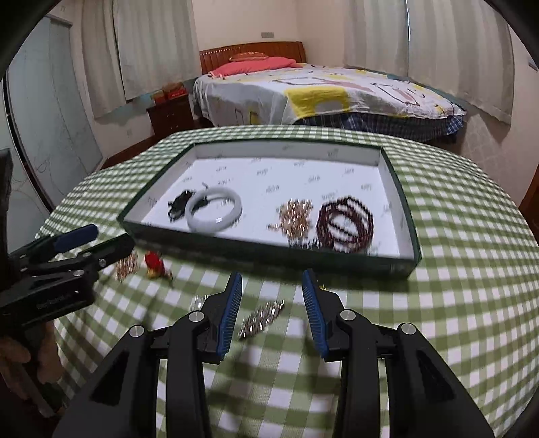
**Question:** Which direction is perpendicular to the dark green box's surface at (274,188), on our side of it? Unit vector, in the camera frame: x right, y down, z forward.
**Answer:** (-0.11, -0.72, -0.69)

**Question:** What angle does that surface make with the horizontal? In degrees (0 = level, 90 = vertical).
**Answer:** 0°

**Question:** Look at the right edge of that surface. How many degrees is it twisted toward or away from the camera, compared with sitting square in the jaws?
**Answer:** Toward by 6°

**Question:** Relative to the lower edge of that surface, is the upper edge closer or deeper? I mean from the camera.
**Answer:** Deeper

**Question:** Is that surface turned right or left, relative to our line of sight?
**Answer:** Left

